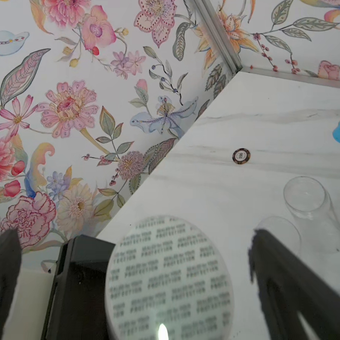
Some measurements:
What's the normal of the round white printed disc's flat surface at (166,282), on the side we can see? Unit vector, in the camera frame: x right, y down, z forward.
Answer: [0.14, -0.48, -0.86]
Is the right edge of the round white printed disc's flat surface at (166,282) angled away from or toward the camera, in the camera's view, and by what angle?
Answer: away by 7 degrees
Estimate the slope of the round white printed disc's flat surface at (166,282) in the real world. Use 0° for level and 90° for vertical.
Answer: 40 degrees
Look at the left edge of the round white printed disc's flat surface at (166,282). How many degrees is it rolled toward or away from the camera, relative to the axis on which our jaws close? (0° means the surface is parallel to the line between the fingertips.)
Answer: toward by 2 degrees
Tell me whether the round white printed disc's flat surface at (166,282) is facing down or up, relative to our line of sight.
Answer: up
